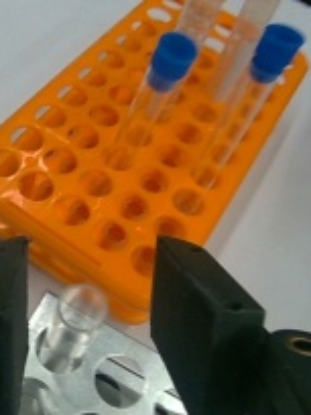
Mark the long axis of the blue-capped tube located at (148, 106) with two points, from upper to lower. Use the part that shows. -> (185, 36) and (114, 168)
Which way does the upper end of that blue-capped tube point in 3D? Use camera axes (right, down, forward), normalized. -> [0.34, -0.41, -0.85]
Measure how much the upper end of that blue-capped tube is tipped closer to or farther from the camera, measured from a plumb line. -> 8 deg closer to the camera
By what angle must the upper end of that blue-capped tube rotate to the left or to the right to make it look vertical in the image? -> Turn it 29 deg to the left
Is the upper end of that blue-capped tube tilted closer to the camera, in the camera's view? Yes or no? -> Yes
